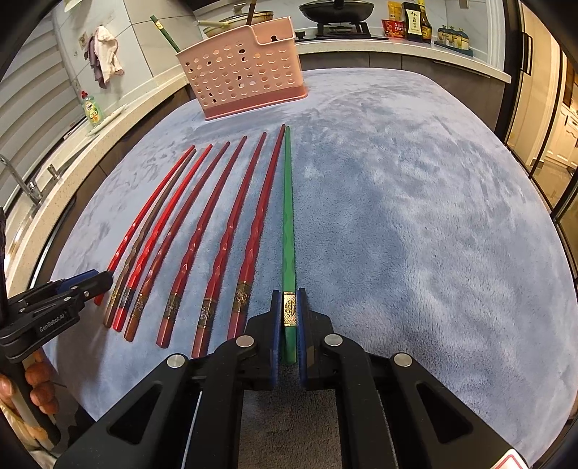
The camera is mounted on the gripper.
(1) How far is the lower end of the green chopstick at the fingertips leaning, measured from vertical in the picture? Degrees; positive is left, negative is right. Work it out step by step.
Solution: Ends: lower (290,363); upper (287,126)
Result: -1
